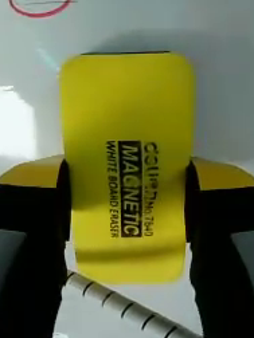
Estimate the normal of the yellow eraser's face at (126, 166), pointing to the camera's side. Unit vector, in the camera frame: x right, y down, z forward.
x=-0.01, y=0.36, z=-0.93
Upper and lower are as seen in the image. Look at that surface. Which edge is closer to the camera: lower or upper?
upper
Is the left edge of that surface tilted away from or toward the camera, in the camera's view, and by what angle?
away by 1 deg
